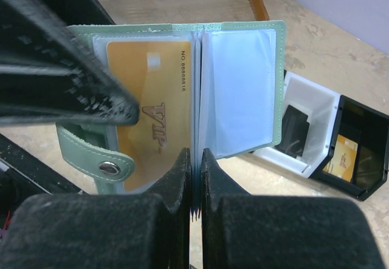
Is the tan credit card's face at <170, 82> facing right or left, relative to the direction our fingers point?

Right.

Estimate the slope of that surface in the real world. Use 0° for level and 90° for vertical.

37°.

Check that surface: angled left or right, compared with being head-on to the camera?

Right.

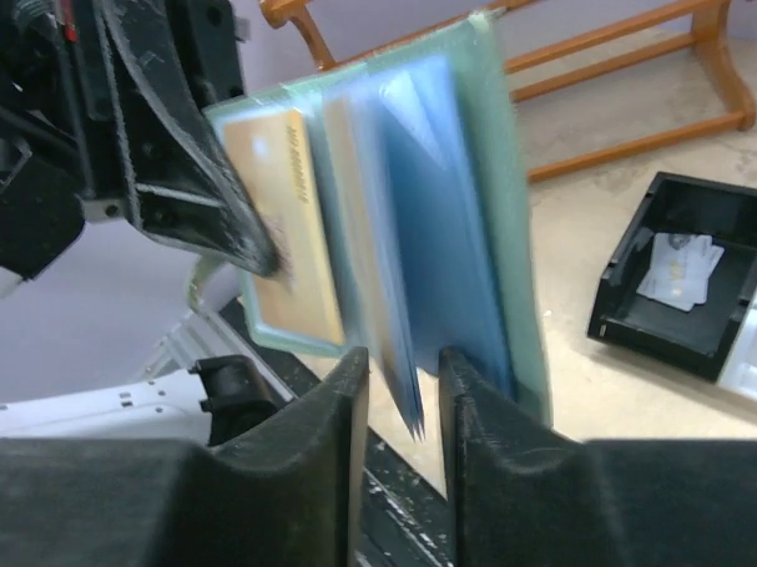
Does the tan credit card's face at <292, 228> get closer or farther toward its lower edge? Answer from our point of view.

Farther.

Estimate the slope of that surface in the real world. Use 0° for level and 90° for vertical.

50°.

